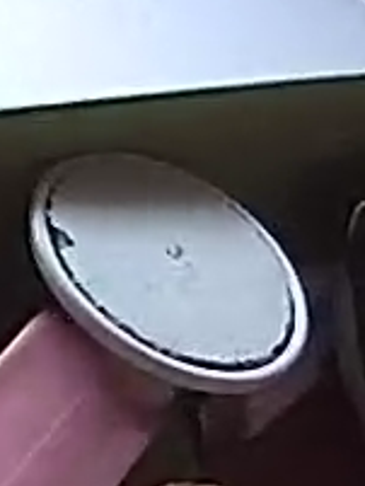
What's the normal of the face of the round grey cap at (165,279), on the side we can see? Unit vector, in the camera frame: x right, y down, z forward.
[0.39, -0.68, -0.63]
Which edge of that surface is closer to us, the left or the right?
the left edge
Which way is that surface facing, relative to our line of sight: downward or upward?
upward
